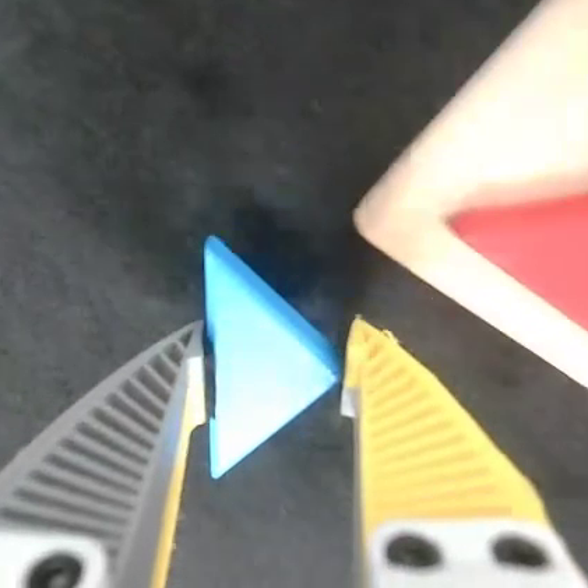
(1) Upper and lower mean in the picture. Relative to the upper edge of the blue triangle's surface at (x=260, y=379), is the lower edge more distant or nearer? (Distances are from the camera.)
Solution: More distant
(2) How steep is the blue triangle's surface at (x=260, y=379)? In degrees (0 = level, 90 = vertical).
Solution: 12°
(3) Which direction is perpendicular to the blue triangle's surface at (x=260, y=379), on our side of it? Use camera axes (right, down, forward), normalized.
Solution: x=-0.07, y=0.45, z=-0.89
